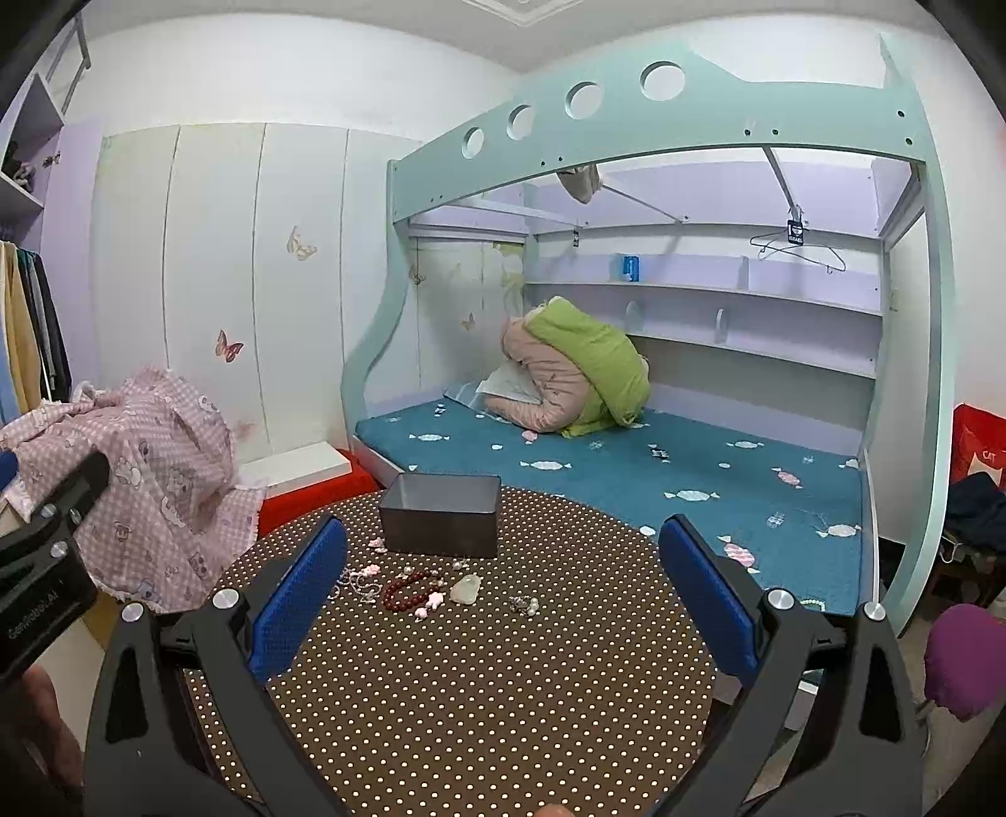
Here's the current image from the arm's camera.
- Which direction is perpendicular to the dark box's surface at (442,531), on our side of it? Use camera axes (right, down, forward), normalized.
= (-0.06, 0.29, -0.95)
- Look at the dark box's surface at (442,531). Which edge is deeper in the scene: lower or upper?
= lower
